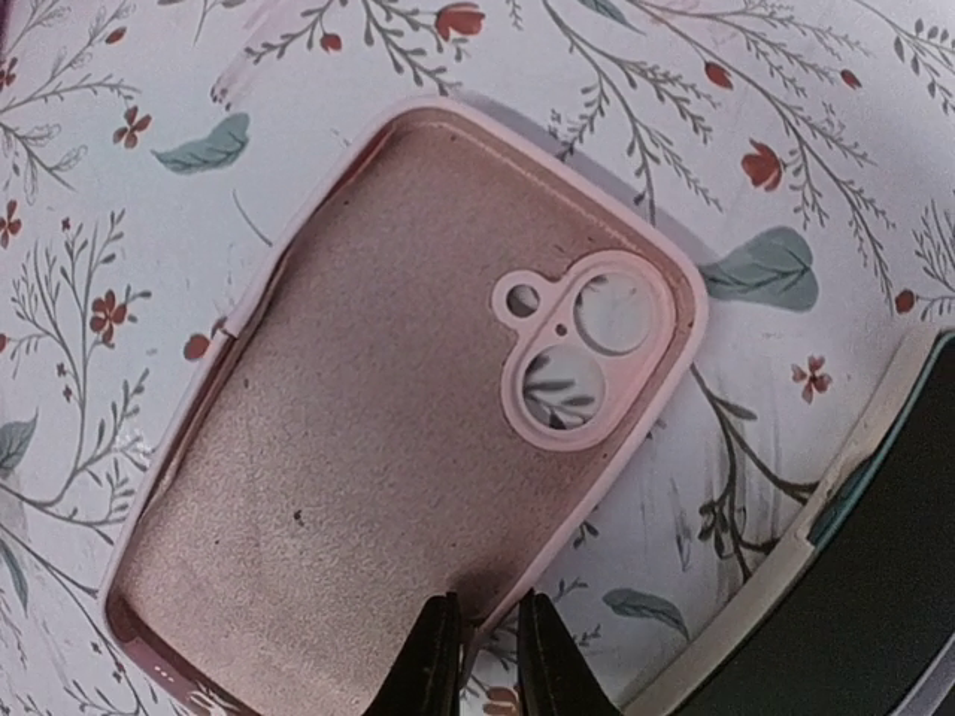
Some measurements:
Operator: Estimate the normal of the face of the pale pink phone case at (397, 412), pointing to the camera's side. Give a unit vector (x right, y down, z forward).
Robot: x=-0.02, y=-0.01, z=-1.00
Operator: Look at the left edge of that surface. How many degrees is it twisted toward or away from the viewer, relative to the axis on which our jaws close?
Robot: 1 degree away from the viewer
